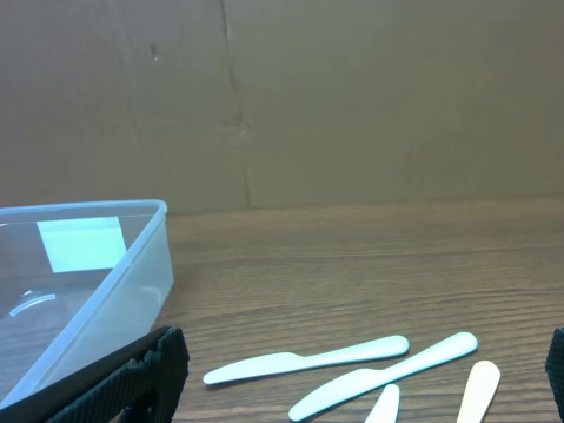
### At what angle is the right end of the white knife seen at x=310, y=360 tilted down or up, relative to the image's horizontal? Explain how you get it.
Ends: right x=408, y=345; left x=203, y=375
Result: 8 deg up

